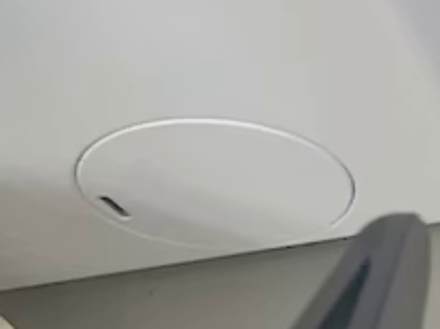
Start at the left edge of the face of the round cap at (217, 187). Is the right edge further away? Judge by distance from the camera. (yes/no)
no
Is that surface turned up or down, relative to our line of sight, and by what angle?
down by 63°
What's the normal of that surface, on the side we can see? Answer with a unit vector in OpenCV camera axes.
(-0.09, 0.88, -0.47)
